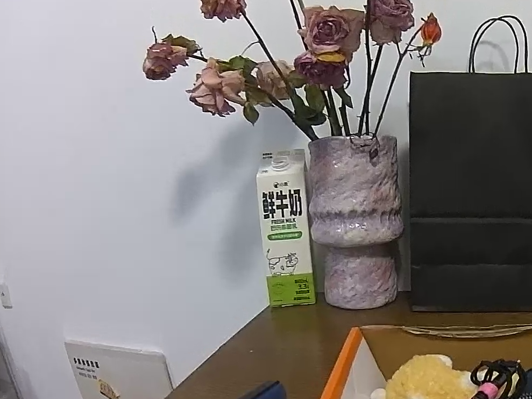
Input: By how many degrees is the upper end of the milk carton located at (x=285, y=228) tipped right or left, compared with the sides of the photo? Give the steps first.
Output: Ends: upper (x=280, y=151); lower (x=293, y=305)
Result: 5° left
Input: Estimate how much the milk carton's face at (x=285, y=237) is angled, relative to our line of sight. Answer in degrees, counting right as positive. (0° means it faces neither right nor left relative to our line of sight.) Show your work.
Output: Normal (right, down, forward): (-0.22, 0.05, -0.98)
Result: -10
